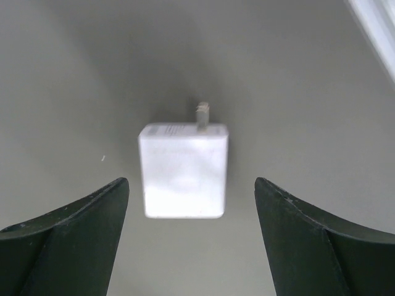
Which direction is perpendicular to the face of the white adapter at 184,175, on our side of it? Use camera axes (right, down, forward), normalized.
[-0.05, 0.31, -0.95]
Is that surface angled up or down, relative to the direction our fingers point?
Up
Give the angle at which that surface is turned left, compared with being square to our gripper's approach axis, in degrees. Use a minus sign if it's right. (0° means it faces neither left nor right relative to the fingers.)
4
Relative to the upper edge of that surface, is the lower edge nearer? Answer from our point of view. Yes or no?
No
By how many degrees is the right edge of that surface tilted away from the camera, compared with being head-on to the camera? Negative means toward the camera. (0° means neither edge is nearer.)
-6
